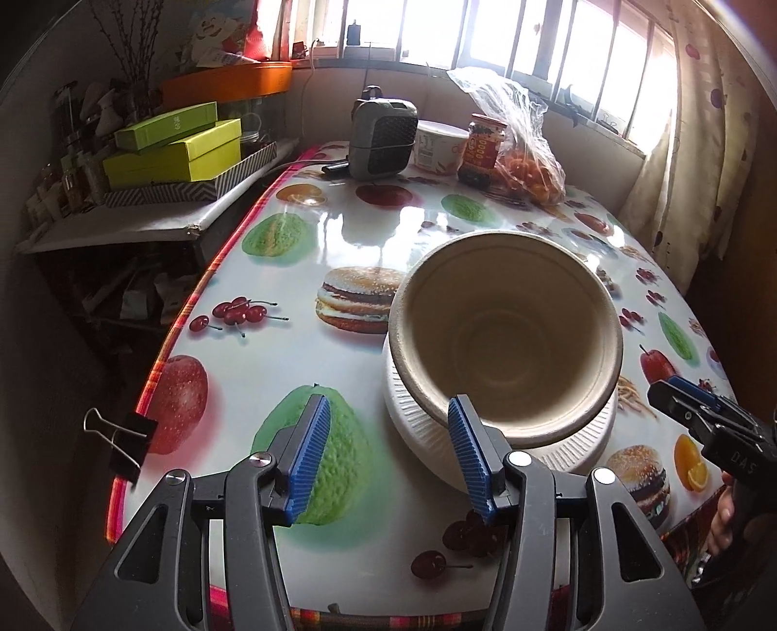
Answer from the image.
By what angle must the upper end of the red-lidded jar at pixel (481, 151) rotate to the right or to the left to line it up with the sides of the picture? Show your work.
Ends: upper (491, 117); lower (471, 186)
Result: Turn it 16 degrees left
